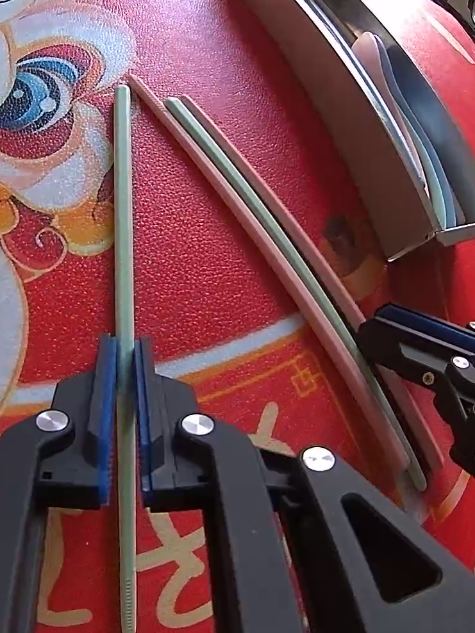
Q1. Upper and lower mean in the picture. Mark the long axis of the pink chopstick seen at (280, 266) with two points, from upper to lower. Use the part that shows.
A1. (128, 75) and (404, 471)

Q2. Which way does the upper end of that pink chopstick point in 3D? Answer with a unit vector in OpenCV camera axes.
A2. x=-0.57, y=-0.82, z=-0.04

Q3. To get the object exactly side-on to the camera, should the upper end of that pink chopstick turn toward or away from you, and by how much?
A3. 0 deg.

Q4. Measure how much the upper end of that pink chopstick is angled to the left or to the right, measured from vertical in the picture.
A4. Left by 35 deg.

